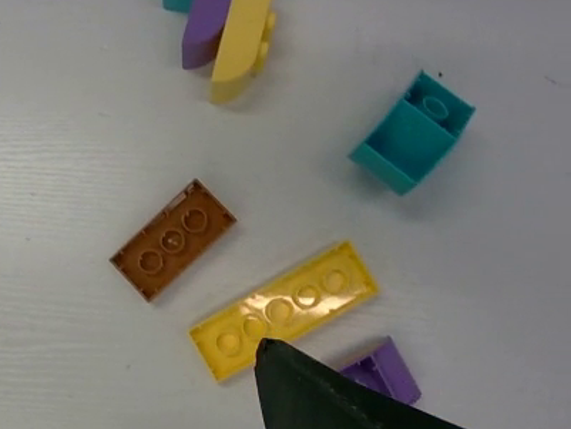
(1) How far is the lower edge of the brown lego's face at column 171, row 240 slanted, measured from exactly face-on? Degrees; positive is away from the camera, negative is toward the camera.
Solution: -7
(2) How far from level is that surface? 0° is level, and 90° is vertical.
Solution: 1 deg
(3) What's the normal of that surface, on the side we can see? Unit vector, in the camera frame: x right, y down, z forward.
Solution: (0.15, -0.17, -0.97)
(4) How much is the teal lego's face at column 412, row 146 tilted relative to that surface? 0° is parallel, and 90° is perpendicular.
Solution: 25 deg
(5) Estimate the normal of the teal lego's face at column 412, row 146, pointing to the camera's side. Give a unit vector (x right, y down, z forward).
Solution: (-0.15, 0.15, -0.98)
